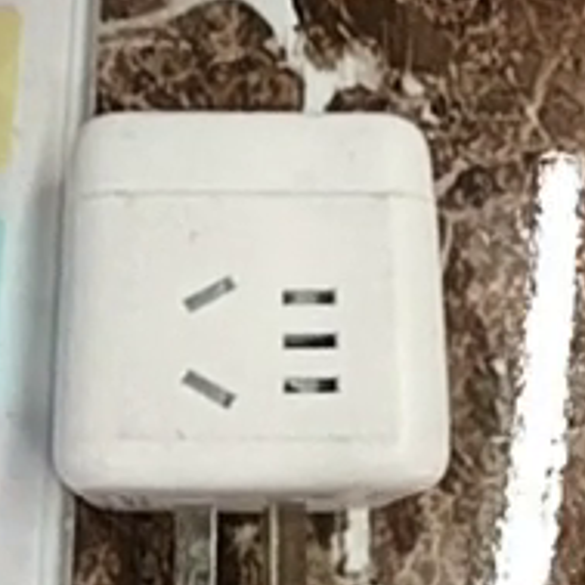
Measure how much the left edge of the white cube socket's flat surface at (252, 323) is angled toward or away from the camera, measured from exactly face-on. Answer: 4 degrees toward.
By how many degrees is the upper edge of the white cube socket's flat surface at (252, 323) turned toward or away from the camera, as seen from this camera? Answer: 13 degrees away.
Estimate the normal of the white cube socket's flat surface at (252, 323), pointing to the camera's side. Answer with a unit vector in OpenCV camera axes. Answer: x=0.11, y=-0.25, z=-0.96
